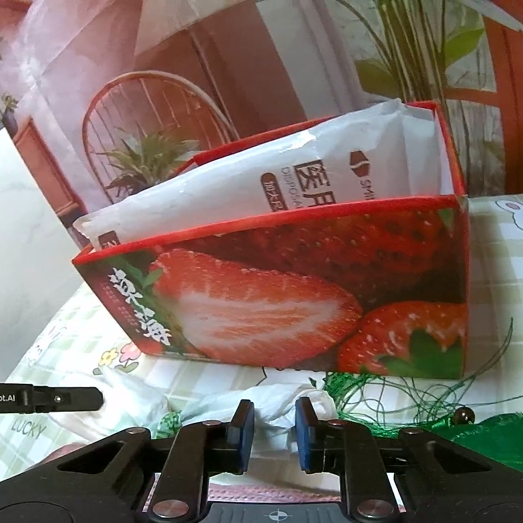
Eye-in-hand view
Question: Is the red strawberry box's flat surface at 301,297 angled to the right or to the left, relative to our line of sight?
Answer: Left.

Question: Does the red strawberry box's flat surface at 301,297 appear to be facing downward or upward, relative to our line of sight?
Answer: Down.

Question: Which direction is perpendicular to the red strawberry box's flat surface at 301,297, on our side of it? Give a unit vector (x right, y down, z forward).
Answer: x=-0.37, y=0.61, z=-0.70

